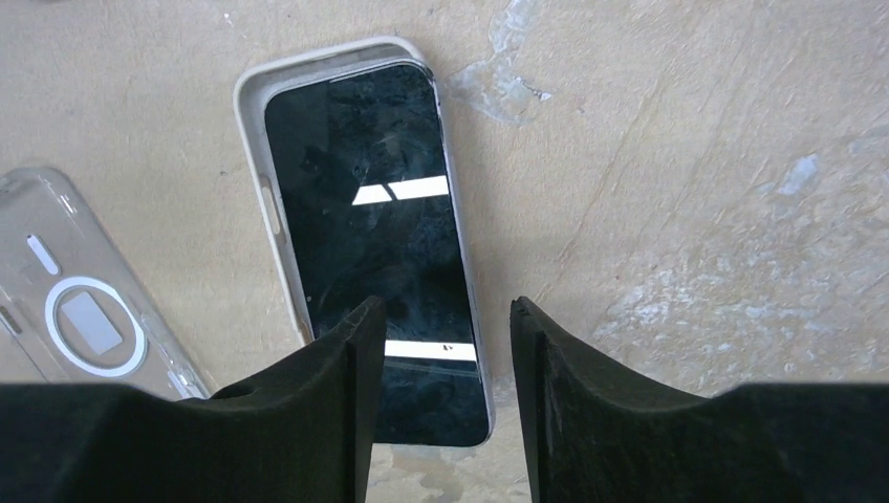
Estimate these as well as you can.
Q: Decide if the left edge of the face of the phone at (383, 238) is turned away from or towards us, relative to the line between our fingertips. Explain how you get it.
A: Normal (right, down, forward): (-0.23, 0.26, -0.94)
Line between the fingertips: (1.00, 0.00, -0.02)
Result: Away.
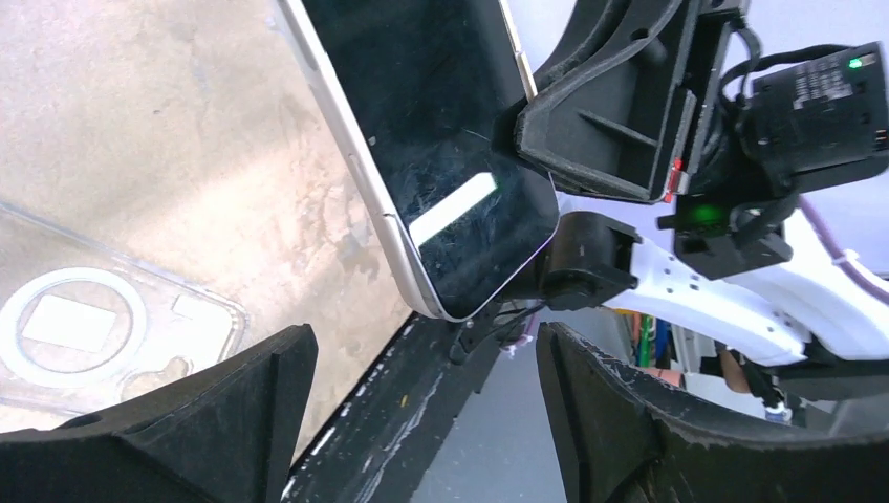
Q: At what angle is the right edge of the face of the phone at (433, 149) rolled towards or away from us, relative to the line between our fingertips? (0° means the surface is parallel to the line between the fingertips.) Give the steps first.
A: Normal (right, down, forward): (0.66, 0.05, -0.75)
Line between the fingertips: (1.00, 0.01, -0.01)
Result: 42° away.
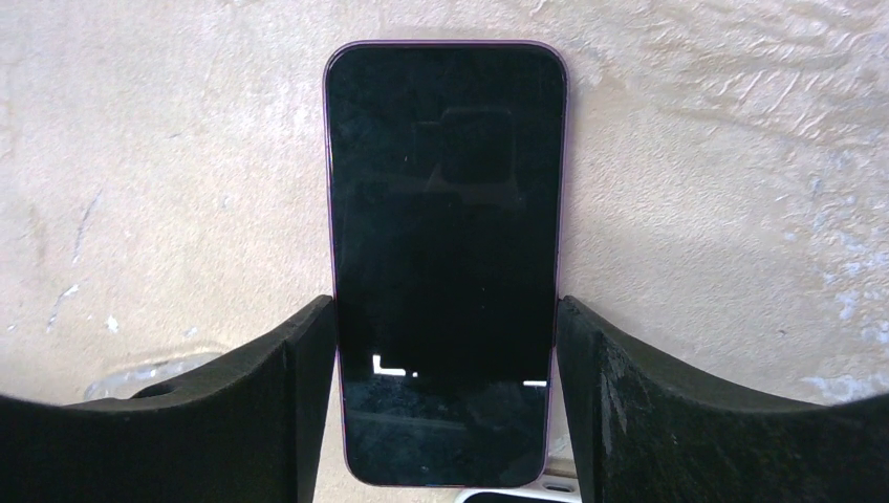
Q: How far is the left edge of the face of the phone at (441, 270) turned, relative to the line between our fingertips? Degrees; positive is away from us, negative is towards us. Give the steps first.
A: Normal (right, down, forward): (-0.07, 0.20, -0.98)
Line between the fingertips: (1.00, 0.00, -0.02)
Result: 3
